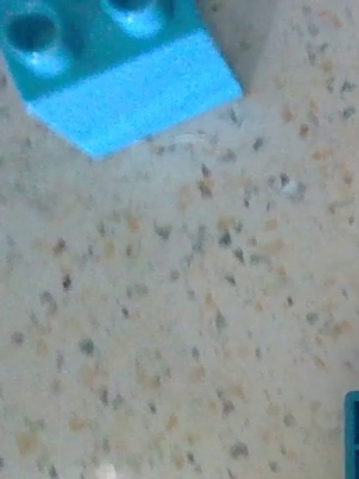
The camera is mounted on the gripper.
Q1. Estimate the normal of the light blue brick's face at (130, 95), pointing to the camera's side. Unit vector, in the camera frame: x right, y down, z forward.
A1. [0.32, 0.84, -0.44]

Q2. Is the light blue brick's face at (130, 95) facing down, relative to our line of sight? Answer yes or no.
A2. yes

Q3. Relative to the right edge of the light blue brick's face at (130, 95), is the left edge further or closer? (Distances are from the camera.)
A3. closer

